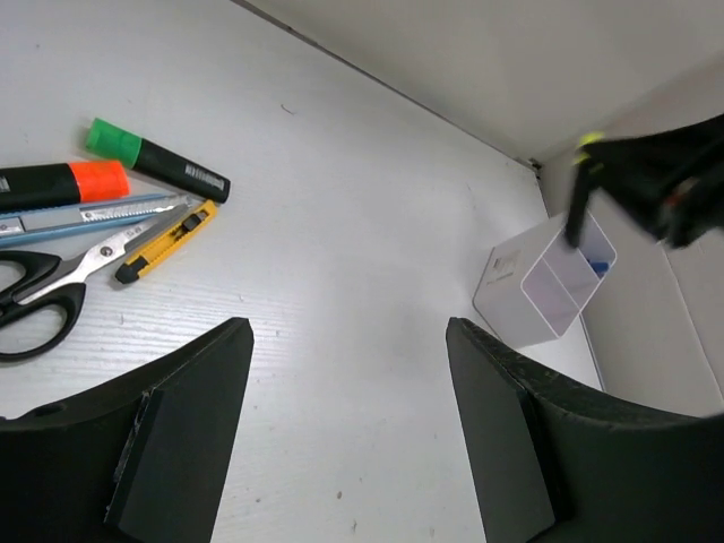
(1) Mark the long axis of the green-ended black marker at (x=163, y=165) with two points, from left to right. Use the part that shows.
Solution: (x=89, y=131) and (x=228, y=194)
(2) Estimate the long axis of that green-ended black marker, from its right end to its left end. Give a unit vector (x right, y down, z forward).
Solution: (-0.74, -0.31, -0.60)
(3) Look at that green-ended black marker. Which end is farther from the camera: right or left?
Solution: right
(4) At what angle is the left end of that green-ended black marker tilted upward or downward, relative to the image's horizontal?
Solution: 24° up
